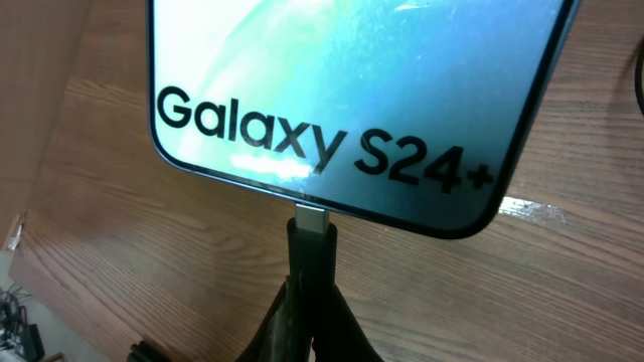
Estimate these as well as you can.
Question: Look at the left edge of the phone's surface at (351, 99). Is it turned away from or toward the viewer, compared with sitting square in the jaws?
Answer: Away

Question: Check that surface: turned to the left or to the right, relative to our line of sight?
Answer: Left

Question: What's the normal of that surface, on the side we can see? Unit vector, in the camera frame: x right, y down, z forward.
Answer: (-0.23, 0.27, -0.93)

